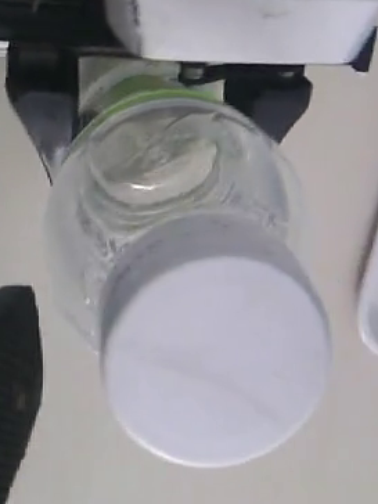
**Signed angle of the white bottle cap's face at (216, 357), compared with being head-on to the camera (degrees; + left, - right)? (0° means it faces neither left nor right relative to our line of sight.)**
-14

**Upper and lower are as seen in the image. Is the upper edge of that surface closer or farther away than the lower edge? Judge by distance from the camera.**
closer

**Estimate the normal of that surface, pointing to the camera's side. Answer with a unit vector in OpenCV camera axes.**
[0.19, 0.28, -0.94]

